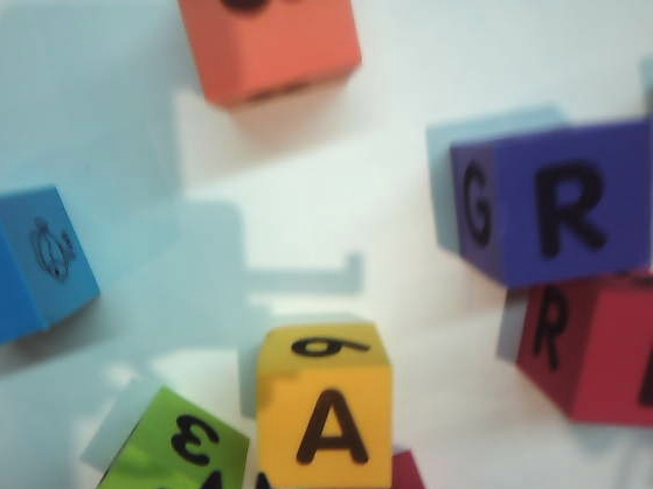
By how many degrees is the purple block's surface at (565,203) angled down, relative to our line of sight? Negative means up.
7
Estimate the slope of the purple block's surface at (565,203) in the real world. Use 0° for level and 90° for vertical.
1°
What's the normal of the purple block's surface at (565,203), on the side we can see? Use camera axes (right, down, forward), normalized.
[0.03, 0.18, -0.98]
